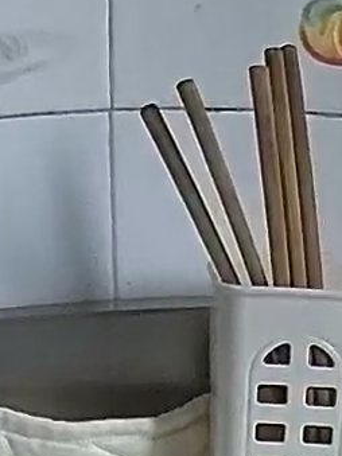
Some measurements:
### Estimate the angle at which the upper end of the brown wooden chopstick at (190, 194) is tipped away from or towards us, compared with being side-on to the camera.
26 deg towards.

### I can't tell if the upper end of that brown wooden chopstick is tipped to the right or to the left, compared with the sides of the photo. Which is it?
Left.

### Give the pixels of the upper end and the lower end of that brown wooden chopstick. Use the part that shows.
(146, 104) and (232, 285)

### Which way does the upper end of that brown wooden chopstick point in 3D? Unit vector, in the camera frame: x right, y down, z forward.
(-0.38, -0.80, -0.46)

